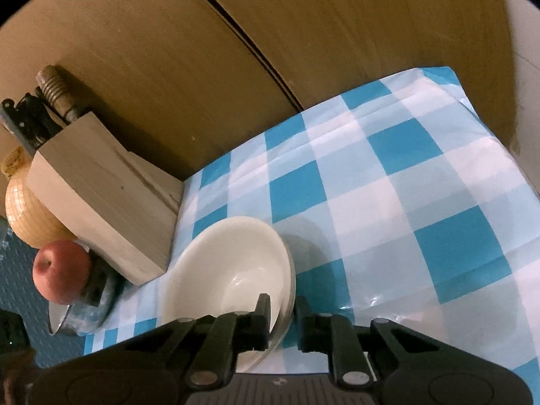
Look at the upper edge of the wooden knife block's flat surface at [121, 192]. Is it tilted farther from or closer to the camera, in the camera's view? farther
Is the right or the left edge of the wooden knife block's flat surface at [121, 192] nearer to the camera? left
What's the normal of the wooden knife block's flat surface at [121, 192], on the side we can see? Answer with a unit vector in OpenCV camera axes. x=0.84, y=-0.41, z=-0.37
